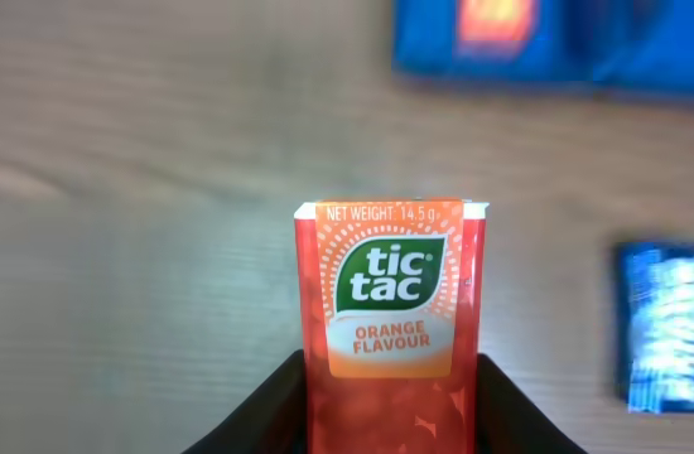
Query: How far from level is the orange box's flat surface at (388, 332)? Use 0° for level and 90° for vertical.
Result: 13°
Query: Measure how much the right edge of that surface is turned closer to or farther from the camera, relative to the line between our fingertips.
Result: farther from the camera by 1°
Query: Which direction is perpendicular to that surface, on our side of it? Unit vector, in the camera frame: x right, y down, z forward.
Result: [-0.13, 0.06, -0.99]
